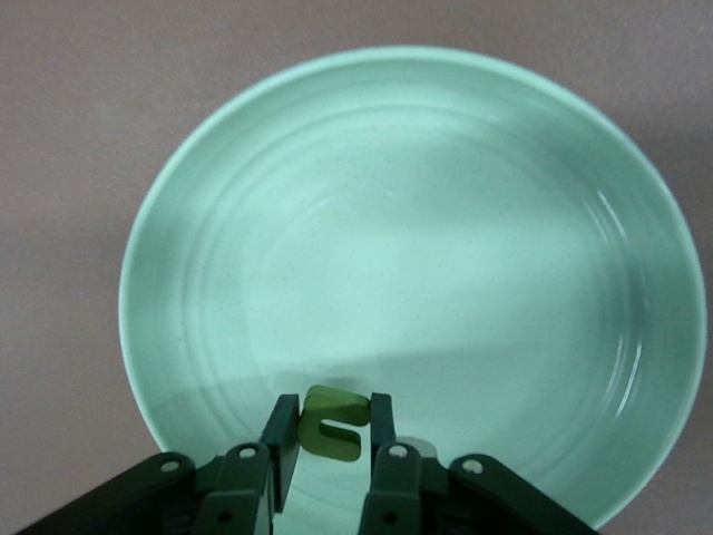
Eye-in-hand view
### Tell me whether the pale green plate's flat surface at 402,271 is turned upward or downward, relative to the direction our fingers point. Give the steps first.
Normal (right, down, forward): [-0.11, 0.26, -0.96]
Fingers: [0.01, -0.08, 1.00]
Result: down

